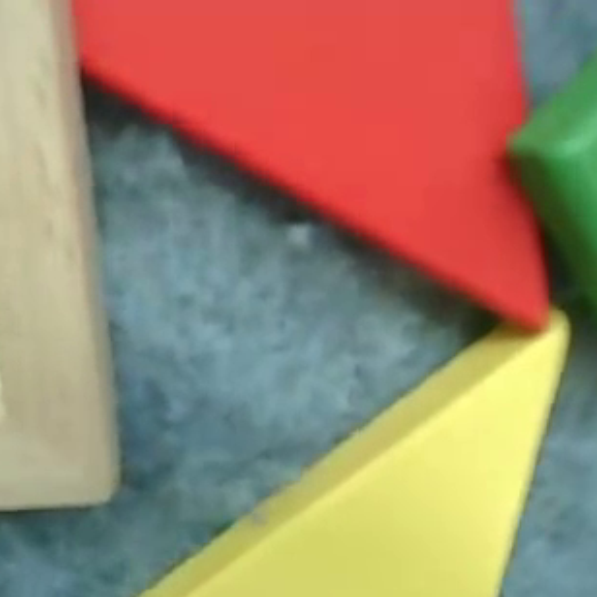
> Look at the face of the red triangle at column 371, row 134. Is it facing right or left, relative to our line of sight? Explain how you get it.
Normal (right, down, forward): [0.17, 0.18, -0.97]
Result: Right
